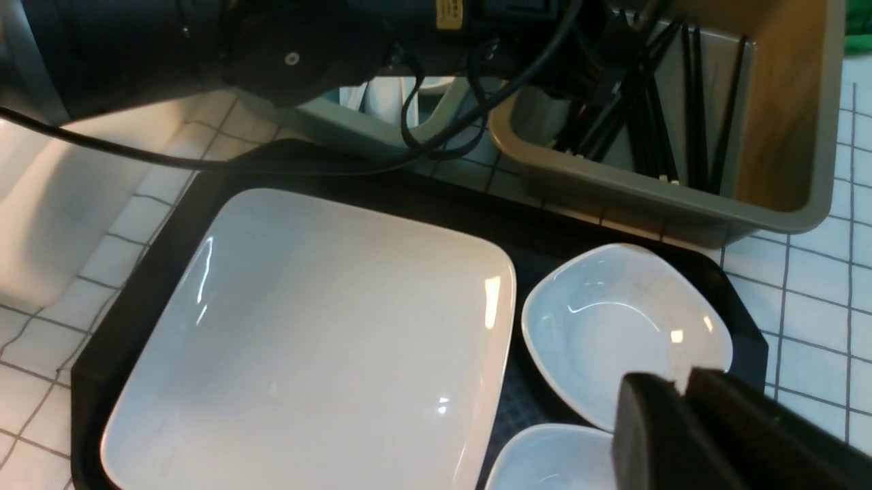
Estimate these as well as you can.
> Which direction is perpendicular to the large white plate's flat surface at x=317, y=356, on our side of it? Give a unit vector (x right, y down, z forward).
(-0.02, -0.49, -0.87)
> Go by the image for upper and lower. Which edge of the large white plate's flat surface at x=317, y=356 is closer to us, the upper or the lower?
Lower
